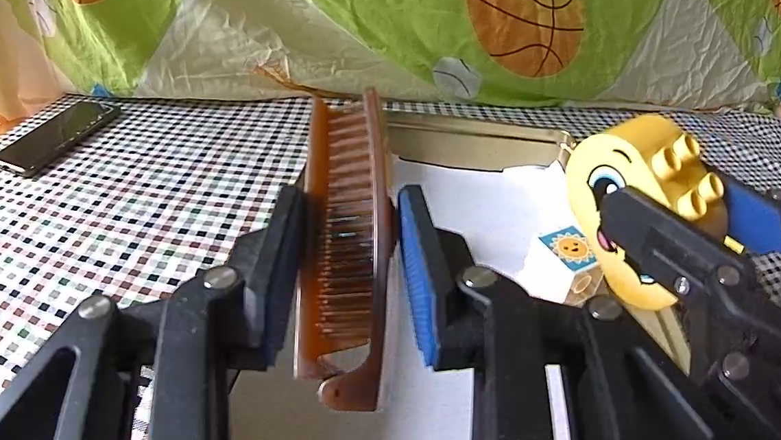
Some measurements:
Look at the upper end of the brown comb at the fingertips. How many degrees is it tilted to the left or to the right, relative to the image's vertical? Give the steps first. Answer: Ends: upper (x=349, y=89); lower (x=339, y=410)
Result: To the right by 2°.
